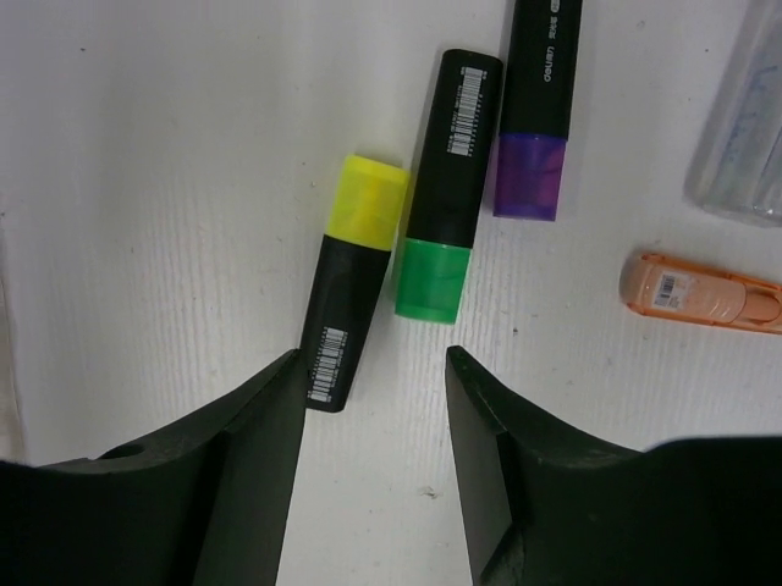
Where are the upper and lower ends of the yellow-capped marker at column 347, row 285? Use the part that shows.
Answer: column 375, row 160 and column 320, row 409
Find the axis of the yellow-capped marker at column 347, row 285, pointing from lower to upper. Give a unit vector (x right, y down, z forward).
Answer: (0.23, -0.96, -0.18)
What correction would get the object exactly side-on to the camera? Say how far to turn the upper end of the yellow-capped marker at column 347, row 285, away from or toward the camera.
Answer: Turn it 11 degrees away from the camera
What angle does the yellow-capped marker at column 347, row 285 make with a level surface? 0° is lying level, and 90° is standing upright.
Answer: 0 degrees
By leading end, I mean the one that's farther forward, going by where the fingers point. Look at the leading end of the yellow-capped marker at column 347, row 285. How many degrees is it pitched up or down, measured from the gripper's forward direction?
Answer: 51 degrees up
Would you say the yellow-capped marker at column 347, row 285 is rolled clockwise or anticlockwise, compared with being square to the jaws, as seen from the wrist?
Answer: Clockwise
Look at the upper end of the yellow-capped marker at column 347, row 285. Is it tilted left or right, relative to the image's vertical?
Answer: Right
